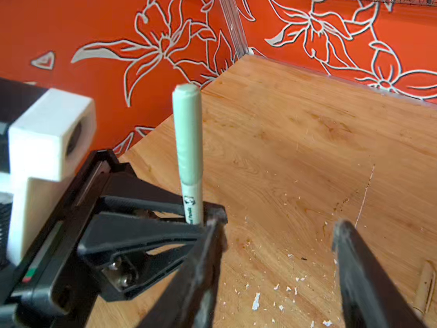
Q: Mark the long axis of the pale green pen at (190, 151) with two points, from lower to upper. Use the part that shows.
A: (194, 225) and (186, 83)
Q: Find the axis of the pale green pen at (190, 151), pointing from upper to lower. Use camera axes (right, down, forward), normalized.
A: (0.01, 0.67, 0.75)
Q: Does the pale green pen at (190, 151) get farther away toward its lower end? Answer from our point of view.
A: yes
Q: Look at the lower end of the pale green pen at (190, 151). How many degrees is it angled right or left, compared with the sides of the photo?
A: right by 3°
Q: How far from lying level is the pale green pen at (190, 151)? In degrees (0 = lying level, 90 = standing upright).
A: 71°
